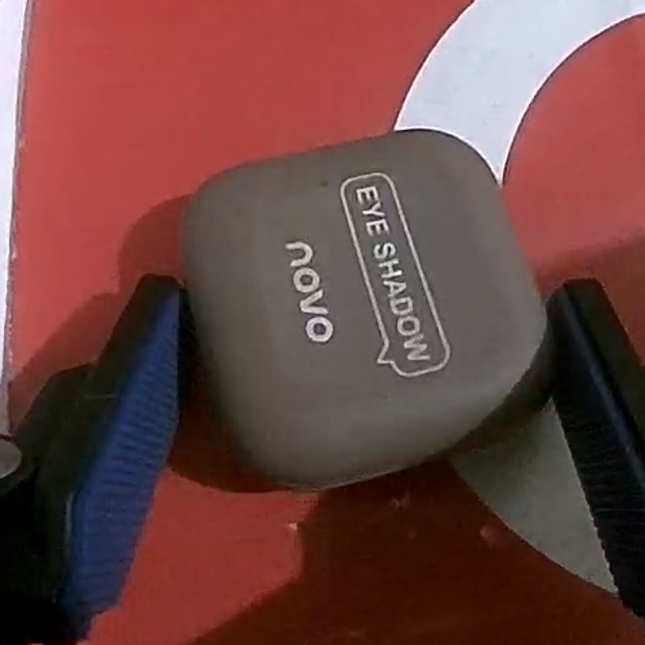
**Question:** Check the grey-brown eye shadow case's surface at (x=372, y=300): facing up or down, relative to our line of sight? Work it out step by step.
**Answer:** Normal (right, down, forward): (0.04, -0.38, -0.92)
Result: up

